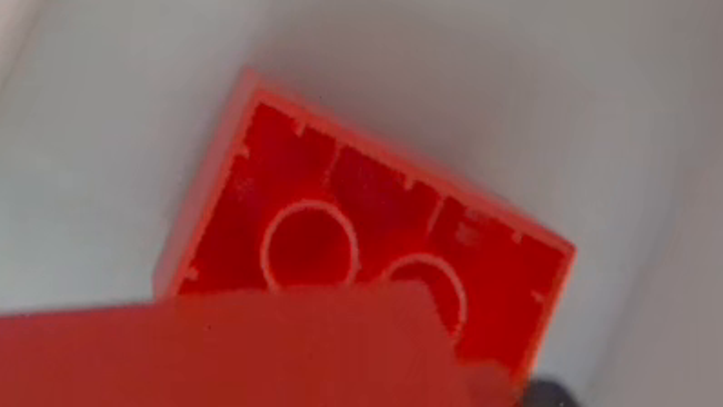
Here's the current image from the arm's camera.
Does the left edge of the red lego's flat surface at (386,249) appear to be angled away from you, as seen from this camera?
no
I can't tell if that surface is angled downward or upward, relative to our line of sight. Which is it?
downward
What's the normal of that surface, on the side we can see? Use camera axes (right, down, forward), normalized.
x=0.17, y=0.25, z=-0.95
